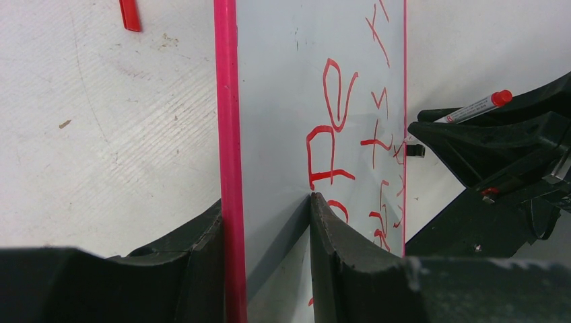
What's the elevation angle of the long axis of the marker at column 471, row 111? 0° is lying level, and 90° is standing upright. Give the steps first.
Ends: left column 436, row 124; right column 512, row 95
Axis, right to left (right, down, forward): x=-0.16, y=0.14, z=0.98
Up: x=0.21, y=0.11, z=-0.97
Result: 76 degrees.
